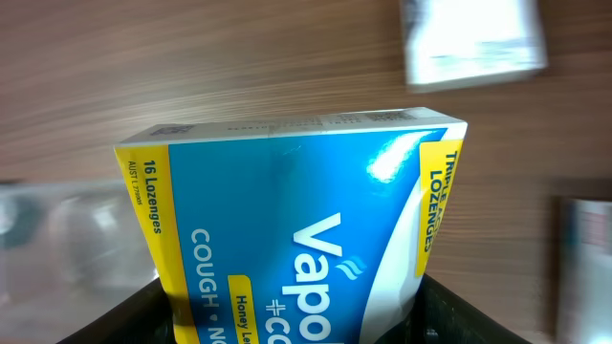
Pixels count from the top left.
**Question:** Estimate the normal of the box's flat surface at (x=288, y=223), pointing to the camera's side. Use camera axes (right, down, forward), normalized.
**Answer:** (0.03, 0.27, -0.96)

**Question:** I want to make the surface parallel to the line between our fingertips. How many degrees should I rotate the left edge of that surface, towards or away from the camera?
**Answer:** turn it away from the camera by 1°

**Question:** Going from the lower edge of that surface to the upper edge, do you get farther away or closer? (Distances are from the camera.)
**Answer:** closer

